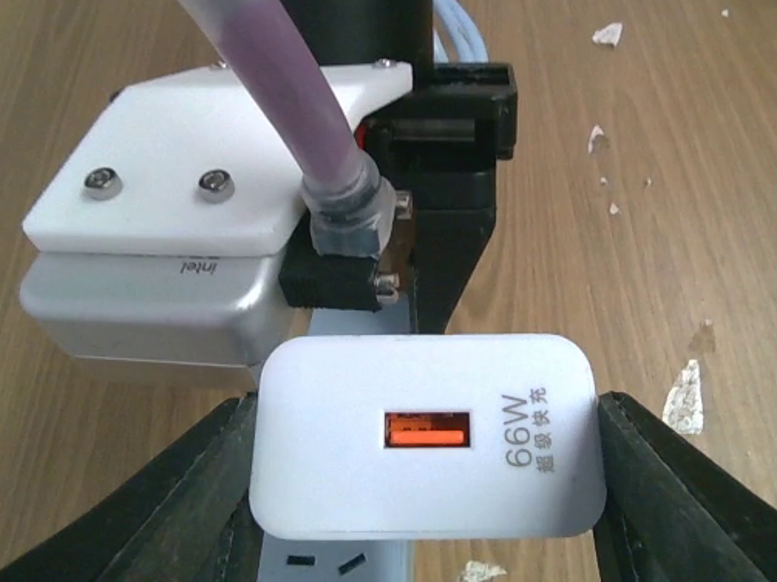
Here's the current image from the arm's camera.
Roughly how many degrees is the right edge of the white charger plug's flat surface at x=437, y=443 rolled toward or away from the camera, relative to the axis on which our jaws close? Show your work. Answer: Normal (right, down, forward): (-0.06, -0.25, -0.97)
Line between the fingertips: (1.00, -0.01, -0.07)
Result: 0°
